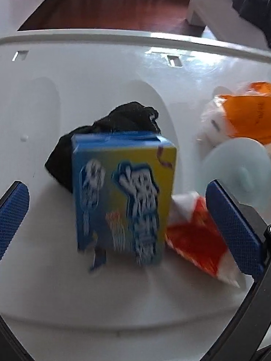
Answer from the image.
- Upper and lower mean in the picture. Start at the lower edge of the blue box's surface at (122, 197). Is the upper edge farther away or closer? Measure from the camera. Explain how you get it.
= Normal (right, down, forward): (0.12, 0.36, -0.92)
Result: closer
